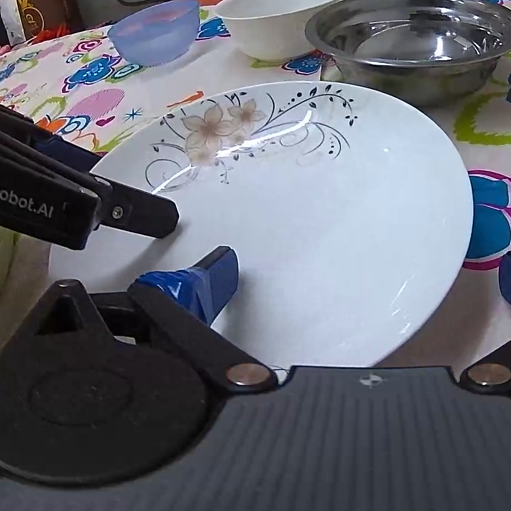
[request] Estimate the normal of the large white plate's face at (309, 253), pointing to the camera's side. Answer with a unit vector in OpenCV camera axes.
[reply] (-0.32, -0.60, -0.73)
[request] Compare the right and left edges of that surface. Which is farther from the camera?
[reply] left
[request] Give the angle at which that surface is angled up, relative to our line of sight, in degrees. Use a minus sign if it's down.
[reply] 38
